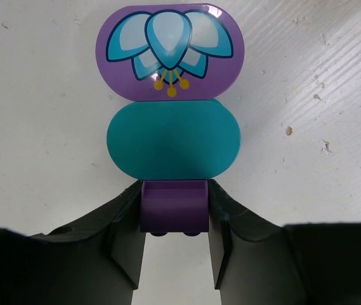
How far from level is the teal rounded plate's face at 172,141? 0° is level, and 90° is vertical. 11°.
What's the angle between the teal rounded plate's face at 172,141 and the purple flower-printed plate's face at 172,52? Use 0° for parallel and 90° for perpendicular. 1°.
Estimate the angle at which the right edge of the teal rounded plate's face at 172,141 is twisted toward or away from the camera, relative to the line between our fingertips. 0°.
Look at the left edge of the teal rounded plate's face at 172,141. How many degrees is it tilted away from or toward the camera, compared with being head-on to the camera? 3° away from the camera.
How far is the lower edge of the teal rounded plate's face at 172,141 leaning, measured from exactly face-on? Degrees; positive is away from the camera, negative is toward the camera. 14
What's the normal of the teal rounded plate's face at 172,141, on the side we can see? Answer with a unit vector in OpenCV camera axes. [-0.02, 0.29, -0.96]
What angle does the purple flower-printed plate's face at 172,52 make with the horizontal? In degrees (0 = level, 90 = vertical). 10°.
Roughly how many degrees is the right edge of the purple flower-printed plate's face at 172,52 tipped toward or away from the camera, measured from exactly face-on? 3° toward the camera.
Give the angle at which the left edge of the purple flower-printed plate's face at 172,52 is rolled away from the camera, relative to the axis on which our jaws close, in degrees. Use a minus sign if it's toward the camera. 0
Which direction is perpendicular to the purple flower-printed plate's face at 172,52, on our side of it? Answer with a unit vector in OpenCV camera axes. [-0.03, 0.31, -0.95]
